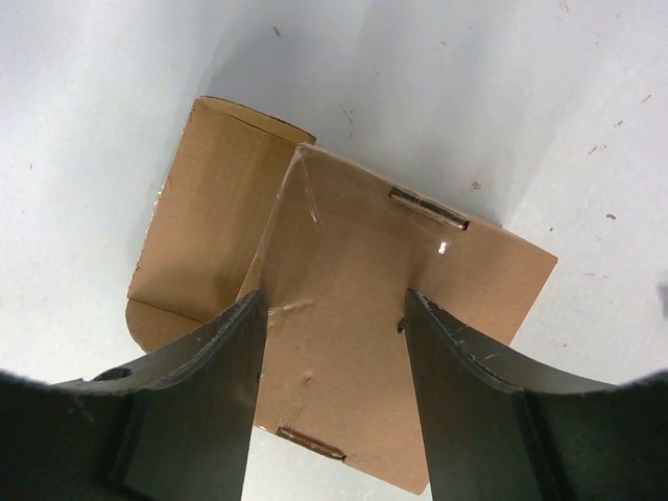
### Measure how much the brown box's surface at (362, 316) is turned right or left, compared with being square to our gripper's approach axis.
left by 4 degrees

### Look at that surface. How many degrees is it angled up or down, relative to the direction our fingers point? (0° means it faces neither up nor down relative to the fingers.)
up by 40 degrees

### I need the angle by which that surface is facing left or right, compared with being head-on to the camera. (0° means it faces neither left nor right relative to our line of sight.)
0 degrees

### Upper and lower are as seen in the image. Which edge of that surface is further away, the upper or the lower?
the lower edge

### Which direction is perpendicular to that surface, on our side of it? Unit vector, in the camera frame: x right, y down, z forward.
x=-0.07, y=0.19, z=-0.98

